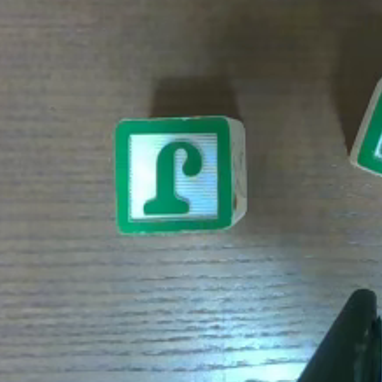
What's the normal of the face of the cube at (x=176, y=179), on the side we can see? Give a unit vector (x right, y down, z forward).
[-0.21, 0.08, -0.97]

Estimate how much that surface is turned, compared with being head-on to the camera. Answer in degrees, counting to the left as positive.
14

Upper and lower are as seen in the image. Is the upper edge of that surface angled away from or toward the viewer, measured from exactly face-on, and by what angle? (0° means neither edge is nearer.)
3 deg toward the viewer

